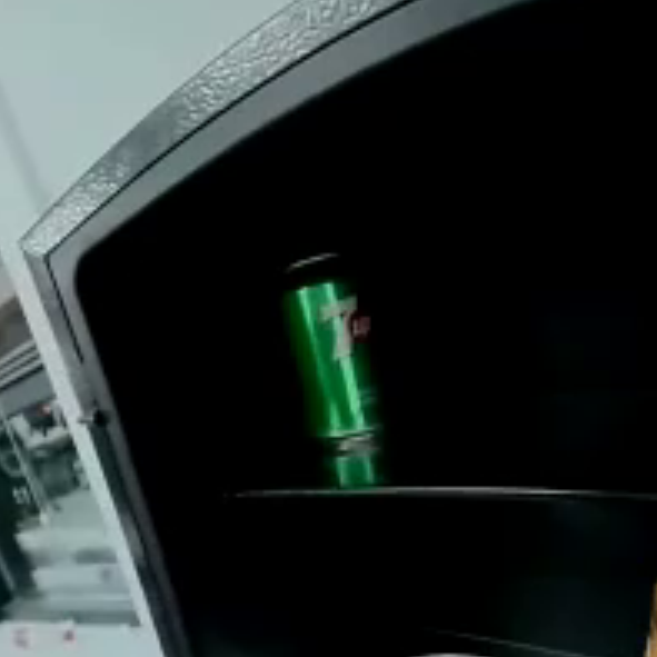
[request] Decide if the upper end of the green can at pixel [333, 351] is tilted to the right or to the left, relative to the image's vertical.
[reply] To the left.
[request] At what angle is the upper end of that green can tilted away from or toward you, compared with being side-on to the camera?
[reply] 5° toward me.
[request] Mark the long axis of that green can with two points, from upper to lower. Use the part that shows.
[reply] [313, 256] and [347, 444]
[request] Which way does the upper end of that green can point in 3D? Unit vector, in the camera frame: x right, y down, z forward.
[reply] [-0.19, -0.98, -0.04]
